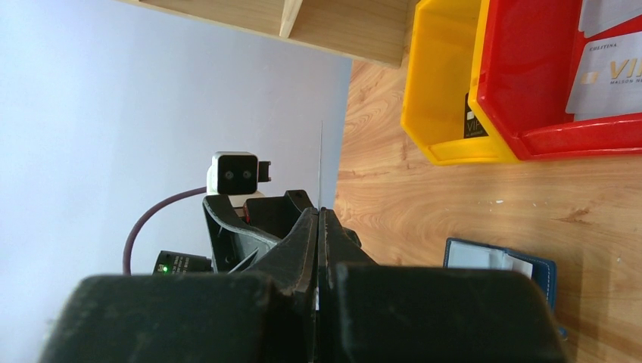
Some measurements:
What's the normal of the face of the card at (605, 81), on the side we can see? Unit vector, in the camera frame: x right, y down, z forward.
[-0.96, -0.14, -0.25]
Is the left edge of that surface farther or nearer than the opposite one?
Farther.
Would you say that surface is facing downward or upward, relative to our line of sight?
Upward.
